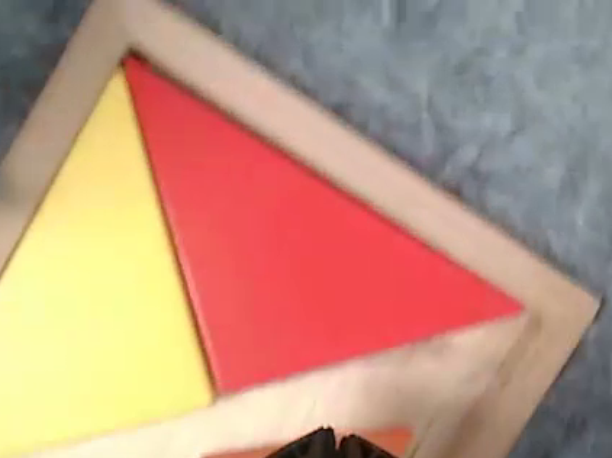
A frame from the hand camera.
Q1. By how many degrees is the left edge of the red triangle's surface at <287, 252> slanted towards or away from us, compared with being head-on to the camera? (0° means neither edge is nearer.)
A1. 2° away

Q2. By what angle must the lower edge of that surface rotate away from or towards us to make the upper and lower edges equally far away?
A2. 0°

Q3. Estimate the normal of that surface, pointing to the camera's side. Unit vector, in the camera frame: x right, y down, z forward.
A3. x=0.00, y=-0.04, z=-1.00

